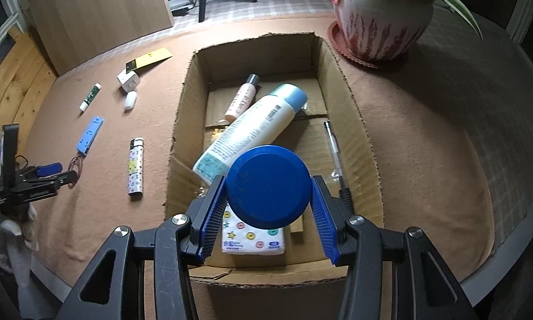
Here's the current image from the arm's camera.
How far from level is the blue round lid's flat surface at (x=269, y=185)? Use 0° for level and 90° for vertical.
13°
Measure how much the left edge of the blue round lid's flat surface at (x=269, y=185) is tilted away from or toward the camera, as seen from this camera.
0°
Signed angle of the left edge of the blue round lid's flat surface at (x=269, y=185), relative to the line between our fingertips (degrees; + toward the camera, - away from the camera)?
-1
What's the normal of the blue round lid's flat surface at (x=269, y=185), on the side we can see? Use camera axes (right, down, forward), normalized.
x=-0.02, y=-0.17, z=-0.98
